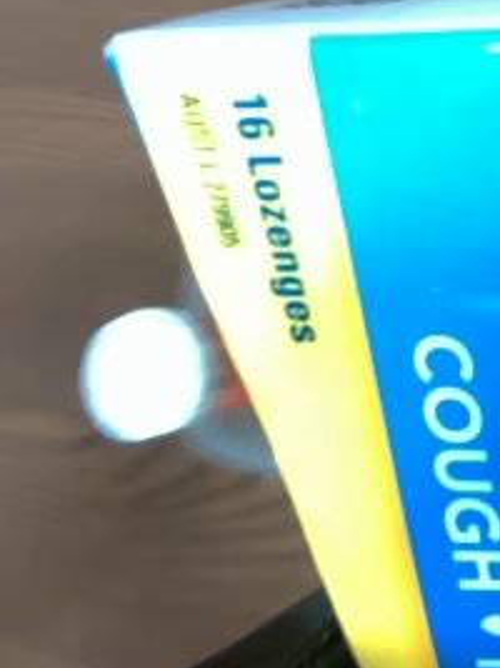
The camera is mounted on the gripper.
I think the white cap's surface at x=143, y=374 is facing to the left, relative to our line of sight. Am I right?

Yes.

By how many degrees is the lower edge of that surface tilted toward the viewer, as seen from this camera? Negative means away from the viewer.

-6

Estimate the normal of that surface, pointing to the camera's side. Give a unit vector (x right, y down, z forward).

(-0.73, 0.03, -0.68)

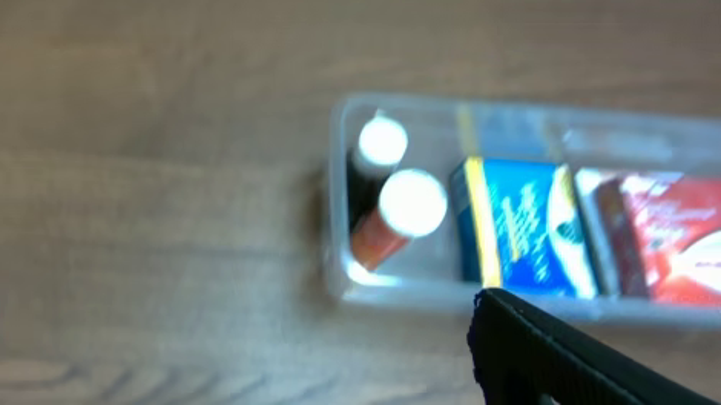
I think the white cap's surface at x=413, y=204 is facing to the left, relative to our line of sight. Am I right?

No.

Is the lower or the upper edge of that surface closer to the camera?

Lower.

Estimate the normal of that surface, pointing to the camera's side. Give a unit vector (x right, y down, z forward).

(0.18, -0.35, -0.92)

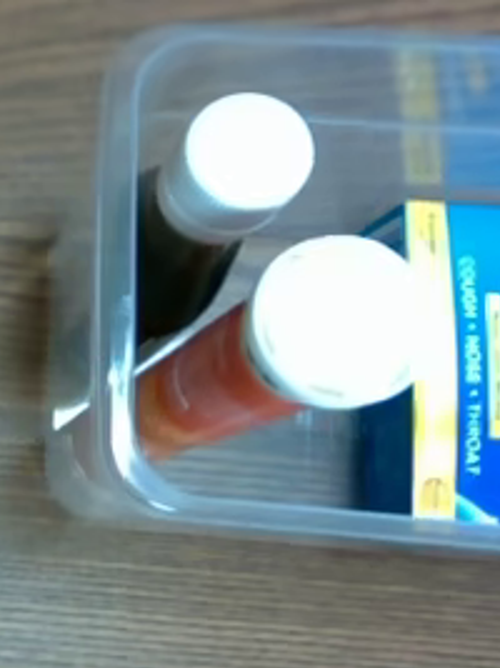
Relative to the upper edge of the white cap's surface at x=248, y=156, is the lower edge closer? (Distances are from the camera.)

Yes.

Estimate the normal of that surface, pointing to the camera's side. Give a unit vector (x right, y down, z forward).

(0.38, -0.25, -0.89)

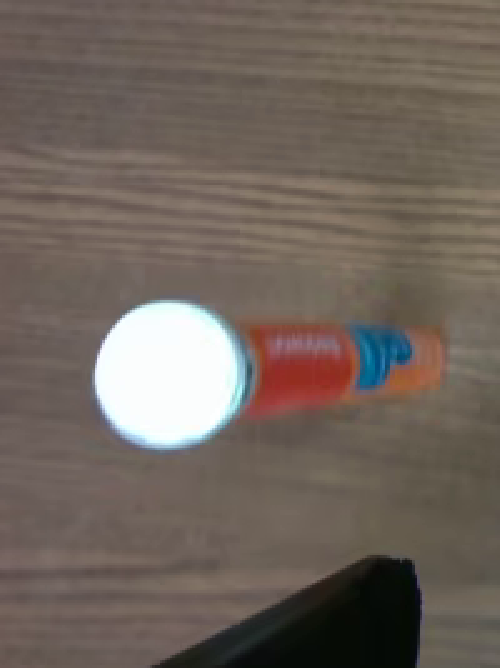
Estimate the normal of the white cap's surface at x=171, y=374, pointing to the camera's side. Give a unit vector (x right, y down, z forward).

(-0.51, 0.05, -0.86)

